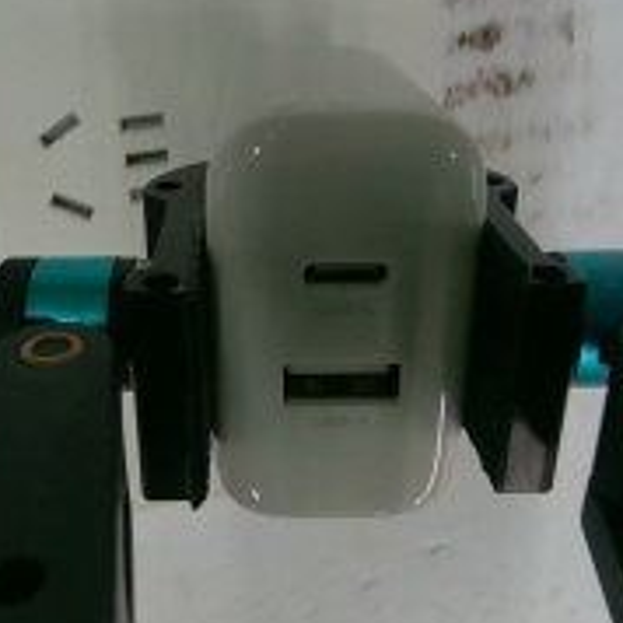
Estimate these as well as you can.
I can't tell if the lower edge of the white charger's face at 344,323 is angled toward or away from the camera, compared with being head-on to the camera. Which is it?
Away.
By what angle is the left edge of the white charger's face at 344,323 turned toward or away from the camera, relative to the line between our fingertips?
2° toward.
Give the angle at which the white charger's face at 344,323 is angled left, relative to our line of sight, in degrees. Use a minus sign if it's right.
-10
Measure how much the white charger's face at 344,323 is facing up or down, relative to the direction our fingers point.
0°.
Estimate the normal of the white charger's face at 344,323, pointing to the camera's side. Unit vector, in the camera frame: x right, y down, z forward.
x=0.11, y=0.41, z=-0.90
